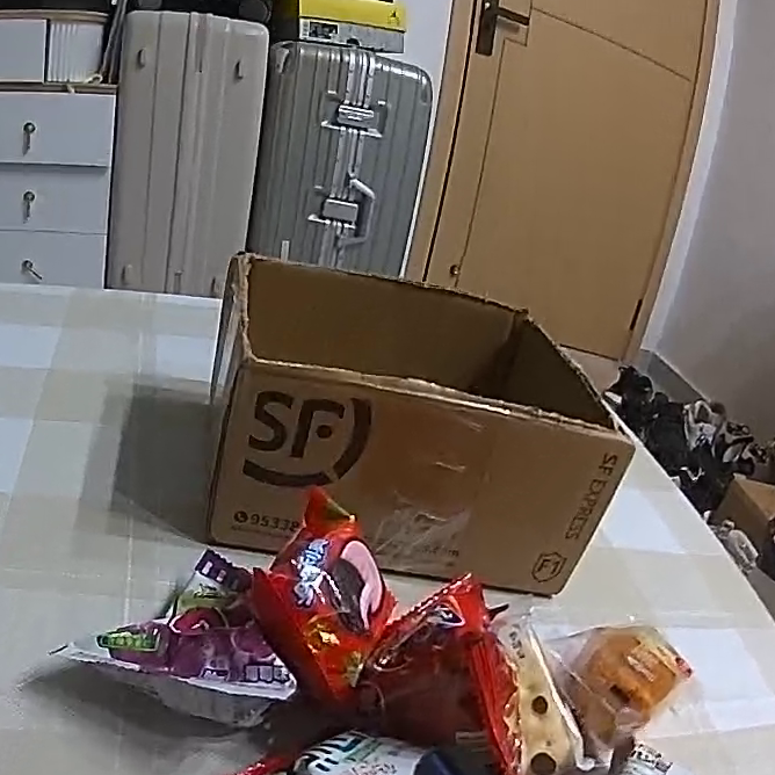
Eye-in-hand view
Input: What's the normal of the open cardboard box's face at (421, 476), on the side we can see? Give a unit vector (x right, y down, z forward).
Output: (0.14, 0.45, -0.88)
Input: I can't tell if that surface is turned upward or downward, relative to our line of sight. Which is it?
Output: Down.
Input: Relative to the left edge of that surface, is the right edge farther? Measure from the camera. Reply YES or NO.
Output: YES
